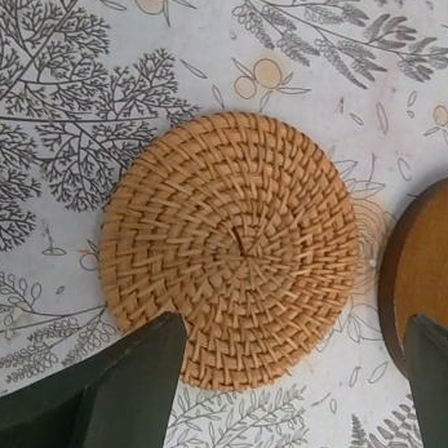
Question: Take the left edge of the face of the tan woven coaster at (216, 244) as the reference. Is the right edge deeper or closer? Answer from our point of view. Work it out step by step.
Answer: Normal (right, down, forward): (0.35, 0.03, -0.94)
Result: Deeper

